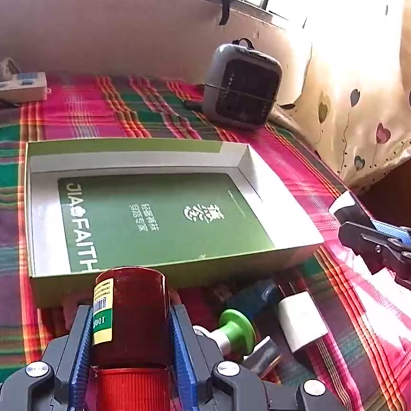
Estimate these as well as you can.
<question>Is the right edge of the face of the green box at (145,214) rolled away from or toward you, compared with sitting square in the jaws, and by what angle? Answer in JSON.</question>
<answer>{"direction": "away", "degrees": 9}</answer>
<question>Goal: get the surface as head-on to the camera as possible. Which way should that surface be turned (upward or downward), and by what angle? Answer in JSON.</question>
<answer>{"turn": "down", "degrees": 46}</answer>
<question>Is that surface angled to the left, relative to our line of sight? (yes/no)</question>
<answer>no</answer>
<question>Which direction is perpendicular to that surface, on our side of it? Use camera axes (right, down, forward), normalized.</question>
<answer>[0.34, -0.72, -0.60]</answer>
